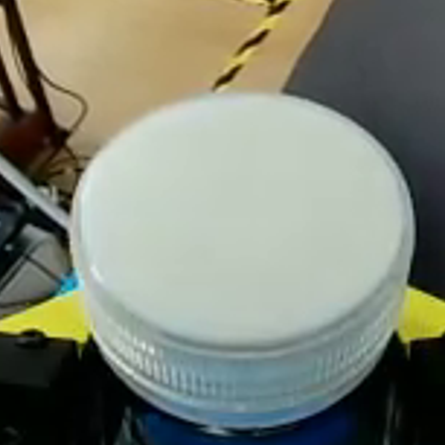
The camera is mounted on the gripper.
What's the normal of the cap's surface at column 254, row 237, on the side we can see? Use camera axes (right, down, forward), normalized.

[-0.05, -0.47, -0.88]

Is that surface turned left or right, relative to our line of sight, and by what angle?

left by 1°

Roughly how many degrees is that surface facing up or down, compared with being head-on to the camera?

up by 27°

